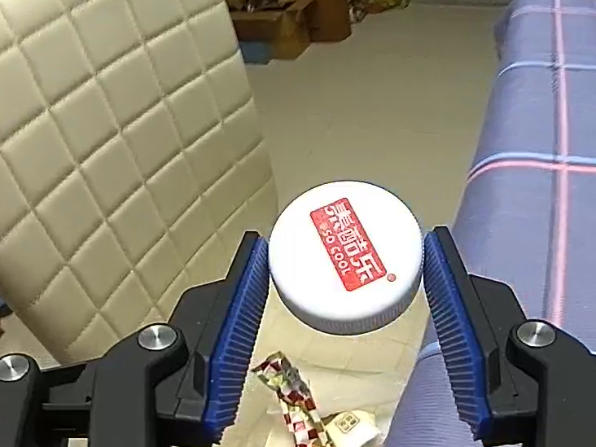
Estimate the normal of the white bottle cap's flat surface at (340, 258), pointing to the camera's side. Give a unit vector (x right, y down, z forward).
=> (-0.18, -0.43, -0.89)
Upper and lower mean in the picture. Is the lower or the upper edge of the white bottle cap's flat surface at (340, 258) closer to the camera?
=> the lower edge
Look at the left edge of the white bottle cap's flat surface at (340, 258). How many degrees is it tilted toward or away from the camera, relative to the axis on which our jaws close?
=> away from the camera by 6 degrees
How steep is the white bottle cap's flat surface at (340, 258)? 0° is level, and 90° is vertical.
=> 20 degrees
